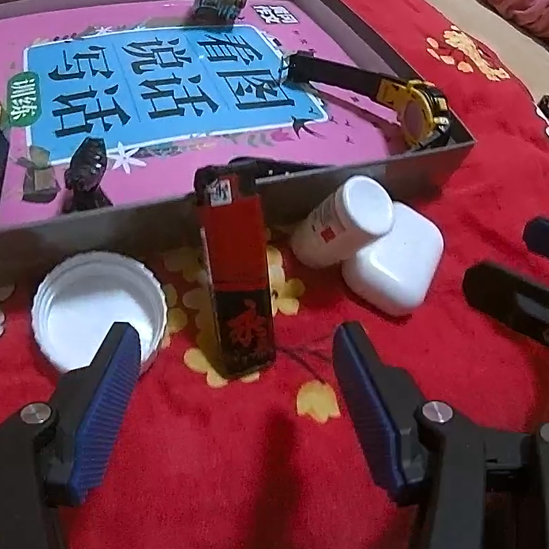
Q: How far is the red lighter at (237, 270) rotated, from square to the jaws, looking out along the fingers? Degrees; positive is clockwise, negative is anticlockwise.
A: -6
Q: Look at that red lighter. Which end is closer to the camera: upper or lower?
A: Upper
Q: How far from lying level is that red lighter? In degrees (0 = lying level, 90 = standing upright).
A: 42 degrees
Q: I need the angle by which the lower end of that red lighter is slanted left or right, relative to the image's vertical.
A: 6 degrees right
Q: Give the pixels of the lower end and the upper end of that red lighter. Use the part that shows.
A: (248, 376) and (226, 164)
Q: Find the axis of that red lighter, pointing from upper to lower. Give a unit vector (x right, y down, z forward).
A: x=0.08, y=0.95, z=0.30
